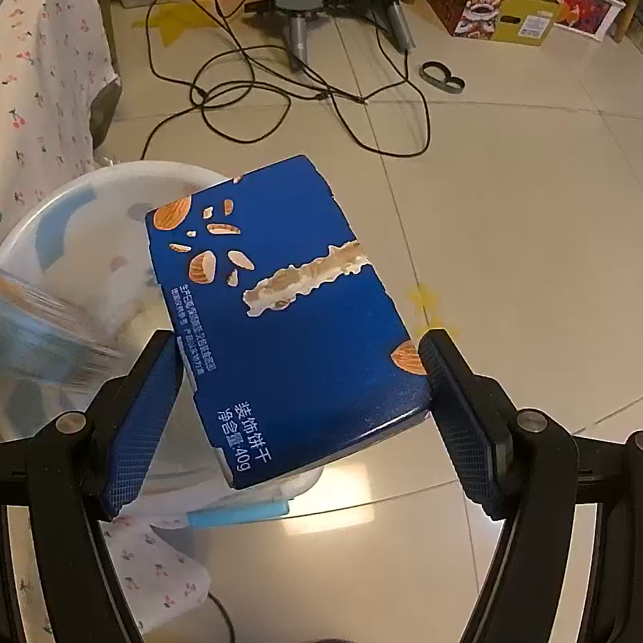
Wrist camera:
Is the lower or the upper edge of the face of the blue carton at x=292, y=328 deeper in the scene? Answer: The upper edge.
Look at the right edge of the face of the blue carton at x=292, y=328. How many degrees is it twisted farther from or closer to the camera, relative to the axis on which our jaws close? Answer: 3° closer to the camera.
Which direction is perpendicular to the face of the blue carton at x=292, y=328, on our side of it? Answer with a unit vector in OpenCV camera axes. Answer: (-0.01, -0.33, -0.95)
